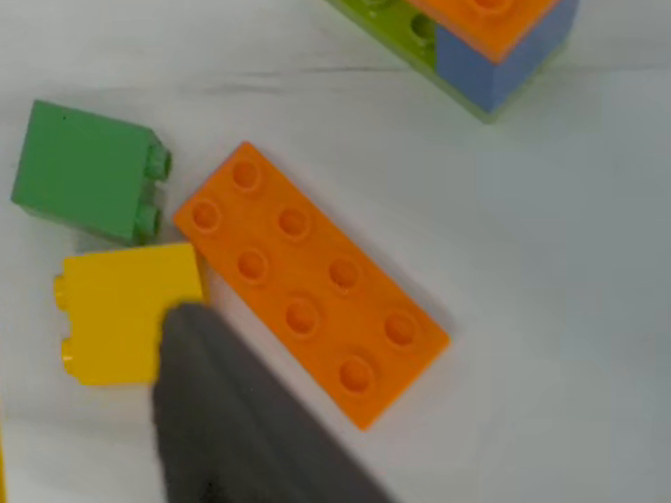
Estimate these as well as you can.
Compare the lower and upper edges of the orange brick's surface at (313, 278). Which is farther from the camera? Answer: the upper edge
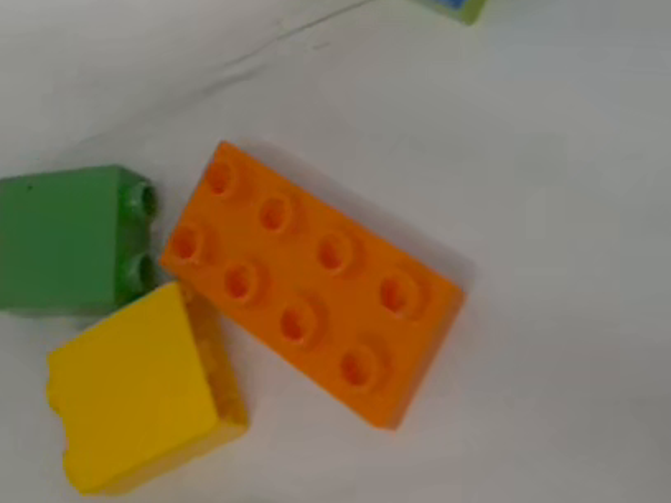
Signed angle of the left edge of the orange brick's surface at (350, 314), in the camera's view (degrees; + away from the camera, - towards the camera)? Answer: 23
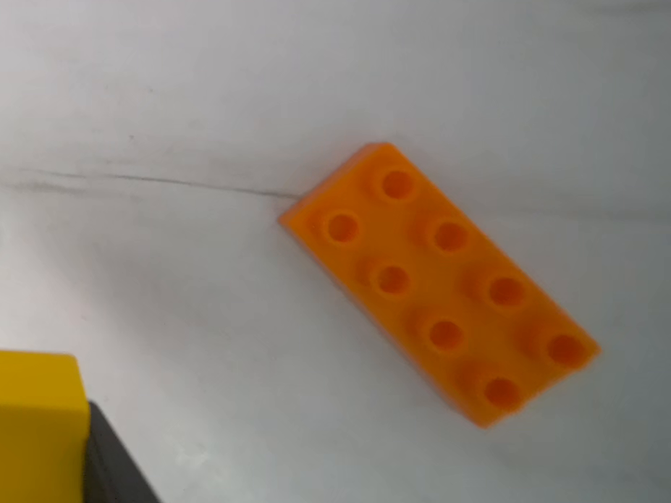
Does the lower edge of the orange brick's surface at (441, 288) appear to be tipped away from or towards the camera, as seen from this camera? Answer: away from the camera
